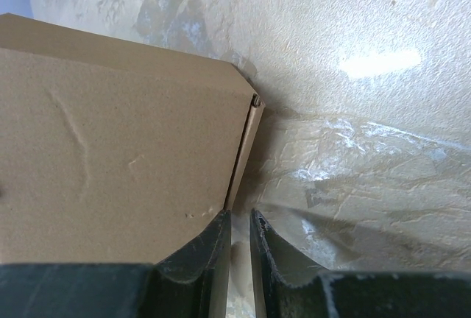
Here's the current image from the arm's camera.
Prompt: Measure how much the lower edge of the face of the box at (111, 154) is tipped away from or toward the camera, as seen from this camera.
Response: Away by 28°.

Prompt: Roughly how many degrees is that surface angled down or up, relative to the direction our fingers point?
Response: Up by 17°.

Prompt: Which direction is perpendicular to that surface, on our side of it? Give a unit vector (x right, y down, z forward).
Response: x=0.17, y=0.47, z=-0.87

